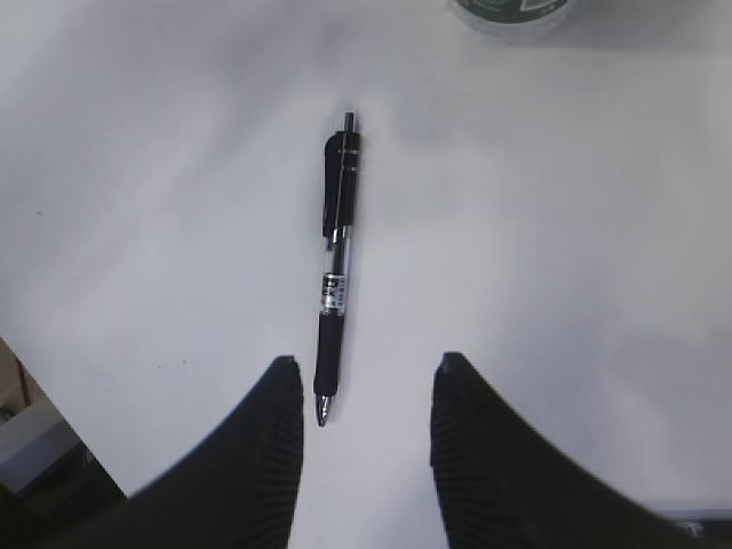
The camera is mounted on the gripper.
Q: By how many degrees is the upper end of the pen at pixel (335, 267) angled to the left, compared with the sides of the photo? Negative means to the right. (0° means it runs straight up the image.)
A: -4
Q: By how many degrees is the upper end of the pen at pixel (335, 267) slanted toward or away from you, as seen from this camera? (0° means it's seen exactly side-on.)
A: Toward by 6 degrees.
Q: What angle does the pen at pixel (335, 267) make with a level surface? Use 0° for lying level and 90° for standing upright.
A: 1 degree.
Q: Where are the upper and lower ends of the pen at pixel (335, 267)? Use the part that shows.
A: (346, 112) and (324, 426)
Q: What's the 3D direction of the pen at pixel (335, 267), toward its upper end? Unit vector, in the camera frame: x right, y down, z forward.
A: [0.07, -0.99, -0.10]
